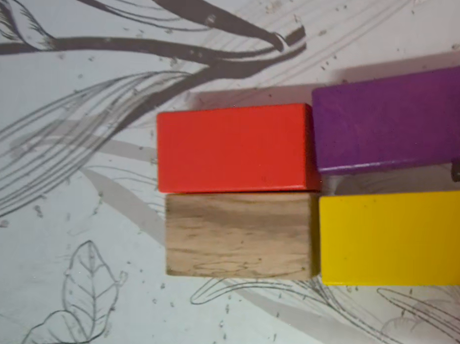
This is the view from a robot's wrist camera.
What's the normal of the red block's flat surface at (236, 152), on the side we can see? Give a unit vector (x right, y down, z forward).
x=-0.60, y=-0.06, z=-0.80
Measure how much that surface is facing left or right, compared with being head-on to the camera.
36° left
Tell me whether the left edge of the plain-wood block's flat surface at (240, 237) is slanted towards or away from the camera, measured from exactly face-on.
away
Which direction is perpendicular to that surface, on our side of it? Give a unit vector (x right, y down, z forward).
x=-0.60, y=-0.06, z=-0.80
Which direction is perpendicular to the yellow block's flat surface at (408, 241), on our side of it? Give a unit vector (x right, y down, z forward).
x=-0.60, y=-0.11, z=-0.79
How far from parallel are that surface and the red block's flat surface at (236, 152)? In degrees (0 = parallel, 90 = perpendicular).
3°
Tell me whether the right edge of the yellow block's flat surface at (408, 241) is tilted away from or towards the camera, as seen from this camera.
towards
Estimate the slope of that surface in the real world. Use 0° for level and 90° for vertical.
3°
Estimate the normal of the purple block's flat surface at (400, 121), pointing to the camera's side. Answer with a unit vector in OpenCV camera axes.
x=-0.59, y=-0.08, z=-0.80
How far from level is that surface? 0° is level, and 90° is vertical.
2°
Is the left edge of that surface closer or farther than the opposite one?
farther
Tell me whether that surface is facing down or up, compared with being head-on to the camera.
up
